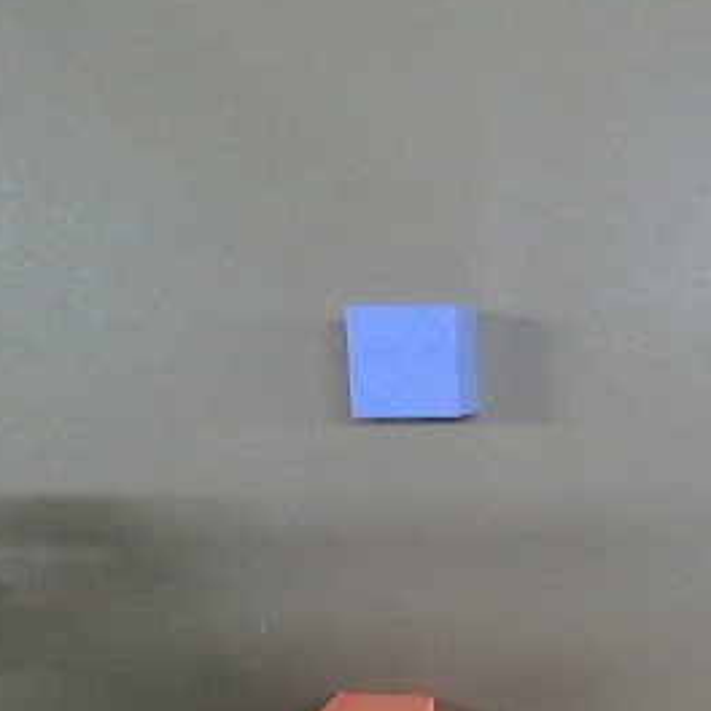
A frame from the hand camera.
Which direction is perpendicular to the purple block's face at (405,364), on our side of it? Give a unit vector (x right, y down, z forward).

x=-0.29, y=0.01, z=-0.96

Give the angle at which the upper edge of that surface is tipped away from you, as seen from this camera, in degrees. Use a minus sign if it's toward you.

-1

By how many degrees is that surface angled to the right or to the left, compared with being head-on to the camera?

to the left by 14 deg

